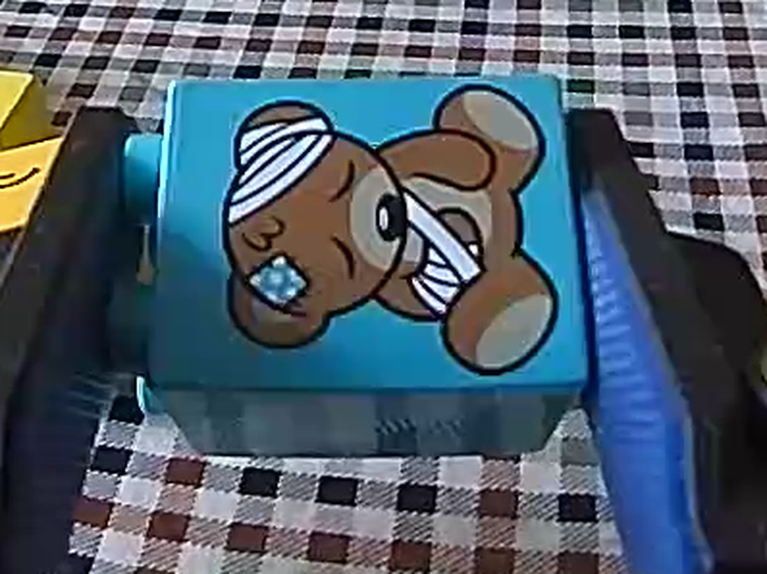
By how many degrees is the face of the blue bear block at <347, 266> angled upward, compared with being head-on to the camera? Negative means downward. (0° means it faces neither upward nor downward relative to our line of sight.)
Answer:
19
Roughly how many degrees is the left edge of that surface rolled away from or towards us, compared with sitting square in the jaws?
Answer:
2 deg away from us.
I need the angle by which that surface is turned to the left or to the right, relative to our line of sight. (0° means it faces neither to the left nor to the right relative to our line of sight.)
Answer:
1 deg to the left.
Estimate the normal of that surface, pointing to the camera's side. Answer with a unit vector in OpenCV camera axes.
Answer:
(0.01, -0.31, -0.95)
